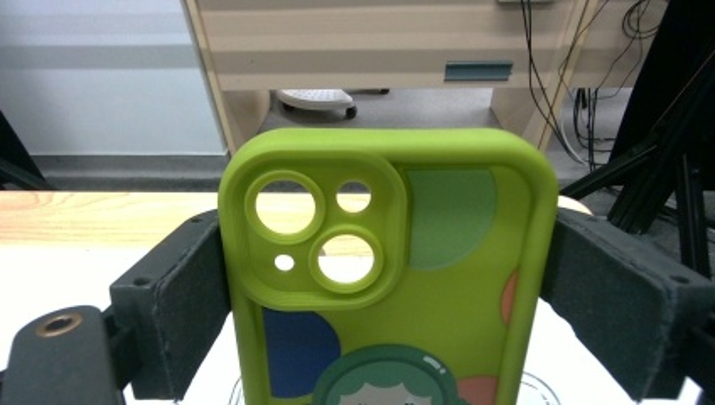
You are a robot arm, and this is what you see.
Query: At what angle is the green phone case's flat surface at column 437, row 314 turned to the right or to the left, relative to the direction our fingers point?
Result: 0°
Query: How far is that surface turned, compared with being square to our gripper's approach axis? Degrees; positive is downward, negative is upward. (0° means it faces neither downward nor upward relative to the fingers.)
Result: 0
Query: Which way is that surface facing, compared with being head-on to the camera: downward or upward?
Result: downward
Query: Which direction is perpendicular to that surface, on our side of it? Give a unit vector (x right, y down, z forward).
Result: [0.01, 0.31, -0.95]
